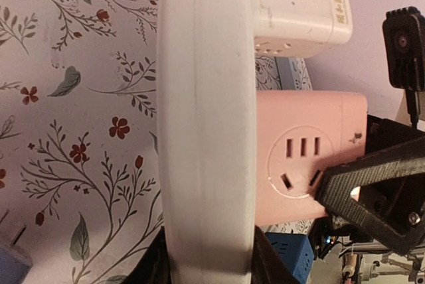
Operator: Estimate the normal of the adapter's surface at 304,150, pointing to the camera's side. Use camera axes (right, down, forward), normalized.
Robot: [0.08, 0.11, -0.99]
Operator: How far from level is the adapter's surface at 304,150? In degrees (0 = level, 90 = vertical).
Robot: 46°
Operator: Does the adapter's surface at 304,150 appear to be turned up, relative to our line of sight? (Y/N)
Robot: N
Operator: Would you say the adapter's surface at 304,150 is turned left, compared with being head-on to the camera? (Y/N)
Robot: N
